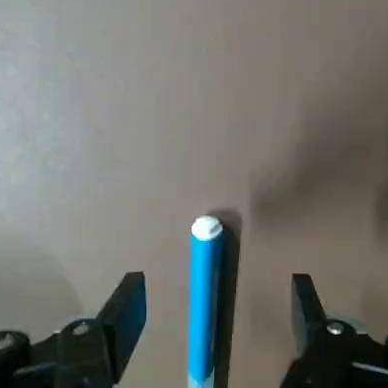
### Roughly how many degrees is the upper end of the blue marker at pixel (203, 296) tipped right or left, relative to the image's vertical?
3 degrees right

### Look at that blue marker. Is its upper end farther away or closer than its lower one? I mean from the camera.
closer

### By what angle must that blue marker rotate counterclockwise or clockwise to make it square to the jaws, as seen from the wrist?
turn it 5 degrees counterclockwise

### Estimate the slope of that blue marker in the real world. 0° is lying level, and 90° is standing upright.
1 degree

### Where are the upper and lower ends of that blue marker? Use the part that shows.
(208, 216) and (199, 387)

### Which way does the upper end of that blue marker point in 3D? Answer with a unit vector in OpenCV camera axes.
[0.03, -0.89, -0.45]

